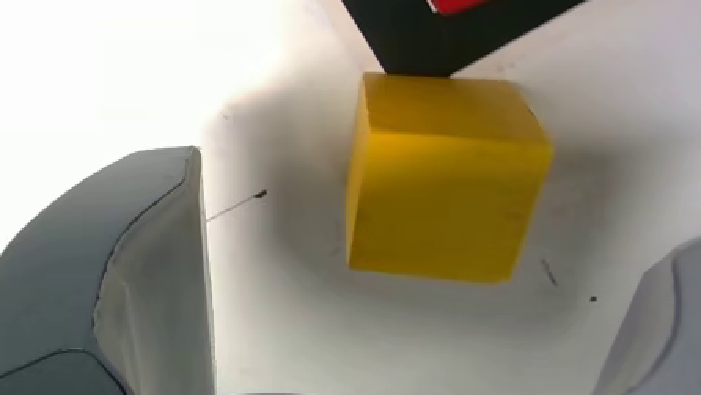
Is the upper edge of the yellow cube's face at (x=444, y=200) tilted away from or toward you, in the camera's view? Toward me
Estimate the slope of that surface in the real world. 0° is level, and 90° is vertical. 0 degrees
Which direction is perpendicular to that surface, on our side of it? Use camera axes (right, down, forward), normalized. [0.02, 0.50, -0.87]
